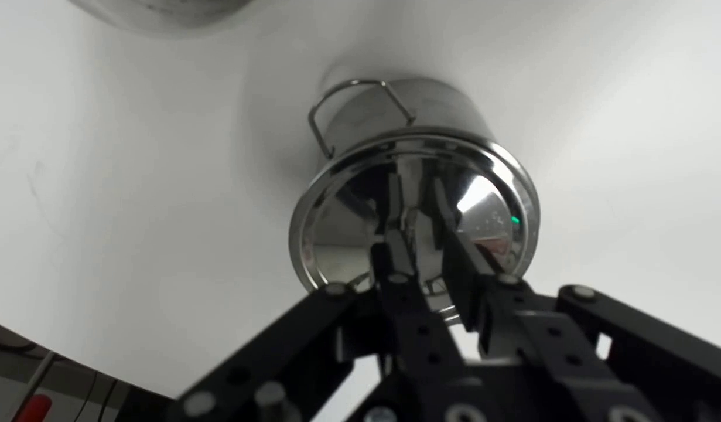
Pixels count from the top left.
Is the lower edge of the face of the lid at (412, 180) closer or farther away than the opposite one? farther away
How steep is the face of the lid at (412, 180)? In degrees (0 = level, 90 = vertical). 6 degrees
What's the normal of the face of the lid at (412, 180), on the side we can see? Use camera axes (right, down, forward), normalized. [0.01, 0.46, -0.89]
